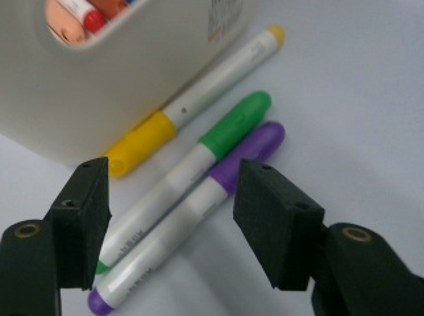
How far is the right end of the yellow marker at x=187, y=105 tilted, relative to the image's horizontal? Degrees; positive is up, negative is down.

38

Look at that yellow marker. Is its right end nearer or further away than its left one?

Further away.

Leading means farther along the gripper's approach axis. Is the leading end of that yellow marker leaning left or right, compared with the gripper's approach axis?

Right.

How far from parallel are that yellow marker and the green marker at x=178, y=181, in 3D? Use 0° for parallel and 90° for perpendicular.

6 degrees.

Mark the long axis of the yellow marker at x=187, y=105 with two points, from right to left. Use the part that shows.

x=283, y=30 and x=106, y=169

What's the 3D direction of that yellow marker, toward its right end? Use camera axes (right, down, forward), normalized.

x=0.72, y=-0.62, z=0.31

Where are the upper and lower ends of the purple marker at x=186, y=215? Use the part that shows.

x=276, y=122 and x=93, y=312

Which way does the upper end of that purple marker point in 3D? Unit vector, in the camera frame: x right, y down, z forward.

x=0.67, y=-0.70, z=0.25

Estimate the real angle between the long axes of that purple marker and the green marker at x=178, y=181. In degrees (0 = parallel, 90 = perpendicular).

1 degree.

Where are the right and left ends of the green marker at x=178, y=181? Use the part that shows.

x=267, y=93 and x=91, y=267

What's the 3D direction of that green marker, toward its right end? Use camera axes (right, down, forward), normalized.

x=0.68, y=-0.69, z=0.25

